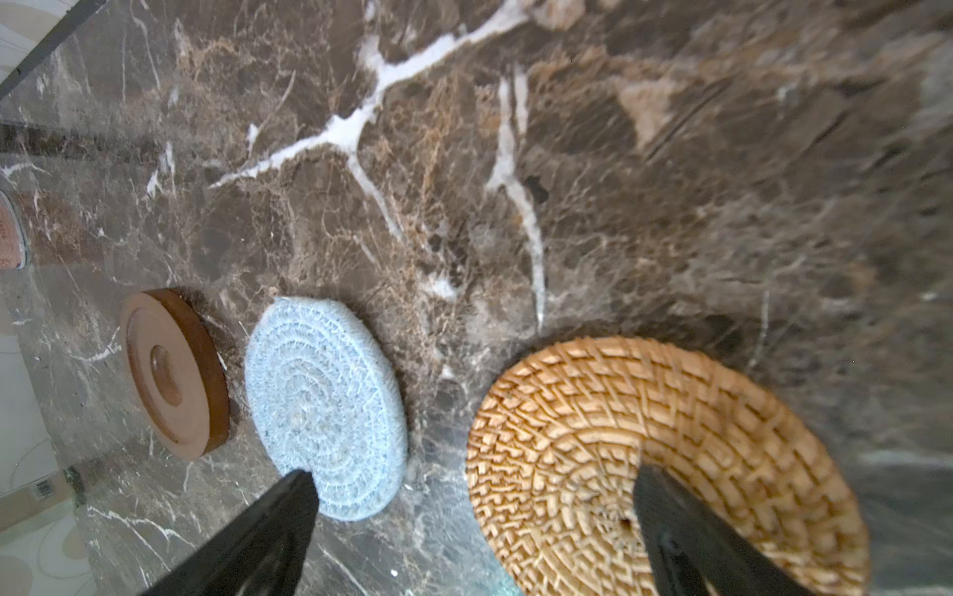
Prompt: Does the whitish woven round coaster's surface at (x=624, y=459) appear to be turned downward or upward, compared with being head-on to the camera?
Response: downward

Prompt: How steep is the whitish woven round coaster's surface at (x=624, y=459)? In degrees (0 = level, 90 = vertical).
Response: 1°

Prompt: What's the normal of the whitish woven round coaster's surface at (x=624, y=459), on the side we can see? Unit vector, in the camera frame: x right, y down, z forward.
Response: x=-0.45, y=0.19, z=-0.87

